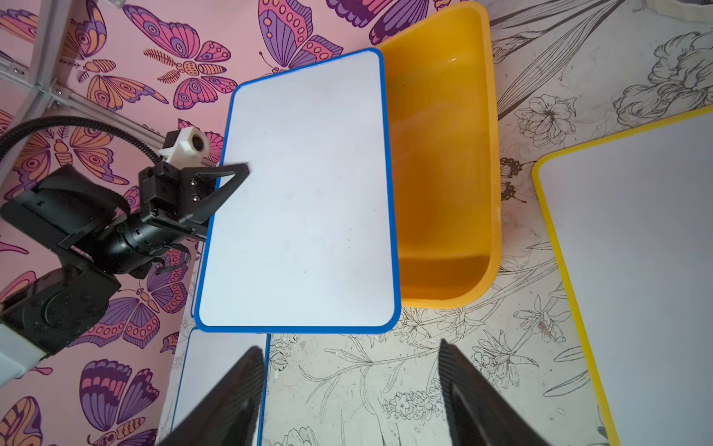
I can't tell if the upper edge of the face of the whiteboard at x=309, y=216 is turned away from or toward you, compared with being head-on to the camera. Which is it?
away from me
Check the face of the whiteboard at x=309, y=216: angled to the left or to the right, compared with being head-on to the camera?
to the left
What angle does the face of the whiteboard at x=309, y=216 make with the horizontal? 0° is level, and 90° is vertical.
18 degrees
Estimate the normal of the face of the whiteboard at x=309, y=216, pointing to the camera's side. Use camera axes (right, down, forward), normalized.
x=-0.28, y=-0.29, z=-0.91
